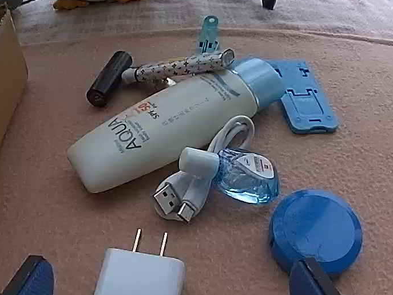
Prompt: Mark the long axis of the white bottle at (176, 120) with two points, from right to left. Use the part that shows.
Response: (275, 67) and (77, 176)

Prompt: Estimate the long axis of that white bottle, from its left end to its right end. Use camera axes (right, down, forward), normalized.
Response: x=0.80, y=-0.48, z=0.36

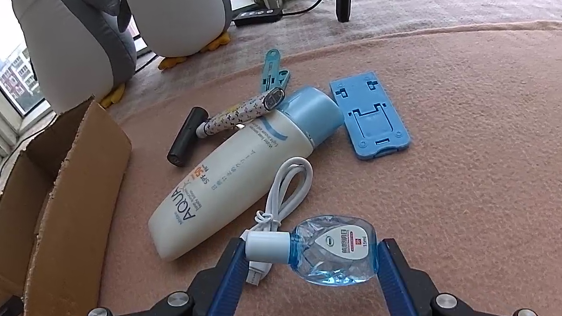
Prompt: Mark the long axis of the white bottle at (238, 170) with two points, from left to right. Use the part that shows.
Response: (152, 247) and (329, 95)

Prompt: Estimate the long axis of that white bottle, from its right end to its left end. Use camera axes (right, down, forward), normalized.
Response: x=-0.76, y=0.64, z=-0.14

